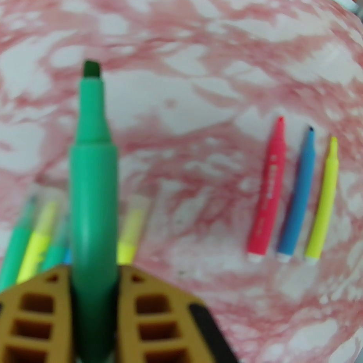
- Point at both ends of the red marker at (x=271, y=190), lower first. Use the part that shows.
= (x=252, y=261) and (x=279, y=116)
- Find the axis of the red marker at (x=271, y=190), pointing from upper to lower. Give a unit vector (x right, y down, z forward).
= (-0.26, 0.95, -0.19)
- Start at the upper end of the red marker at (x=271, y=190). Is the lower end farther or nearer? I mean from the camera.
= Nearer
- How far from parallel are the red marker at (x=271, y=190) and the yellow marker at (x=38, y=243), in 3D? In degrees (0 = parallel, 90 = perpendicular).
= 4 degrees
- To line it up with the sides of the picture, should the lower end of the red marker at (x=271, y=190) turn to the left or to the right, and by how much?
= Turn it 10 degrees to the right
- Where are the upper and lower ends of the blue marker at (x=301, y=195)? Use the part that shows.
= (x=310, y=126) and (x=281, y=261)
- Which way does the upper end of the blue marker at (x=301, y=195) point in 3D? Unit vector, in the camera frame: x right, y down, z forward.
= (0.34, -0.91, 0.21)
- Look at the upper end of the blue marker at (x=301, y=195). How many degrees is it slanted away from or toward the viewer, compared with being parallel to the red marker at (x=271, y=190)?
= 4 degrees away from the viewer
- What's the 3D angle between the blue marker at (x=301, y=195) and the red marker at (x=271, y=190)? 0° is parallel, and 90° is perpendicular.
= 6 degrees
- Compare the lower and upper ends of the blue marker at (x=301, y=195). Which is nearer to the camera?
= The lower end
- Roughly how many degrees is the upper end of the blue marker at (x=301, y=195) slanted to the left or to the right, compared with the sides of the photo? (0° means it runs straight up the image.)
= 12 degrees to the right
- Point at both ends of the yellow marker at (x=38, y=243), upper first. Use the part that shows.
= (x=53, y=200) and (x=23, y=286)
